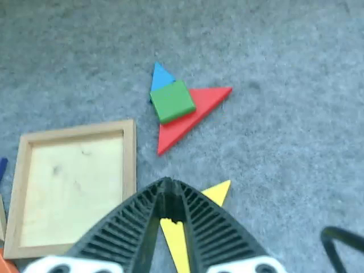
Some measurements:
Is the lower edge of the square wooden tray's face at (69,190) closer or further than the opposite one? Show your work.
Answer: Normal (right, down, forward): [-0.20, -0.31, -0.93]
Result: Closer
